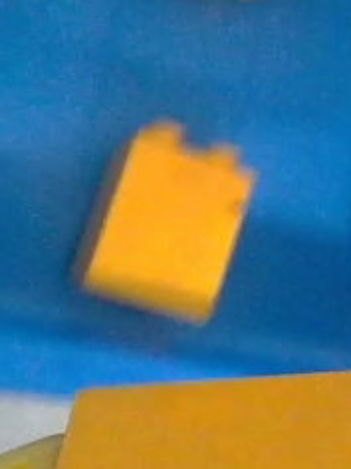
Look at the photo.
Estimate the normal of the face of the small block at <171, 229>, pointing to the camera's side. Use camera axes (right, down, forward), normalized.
(0.25, -0.03, -0.97)
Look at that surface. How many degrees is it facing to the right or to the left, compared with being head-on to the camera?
to the right by 14 deg
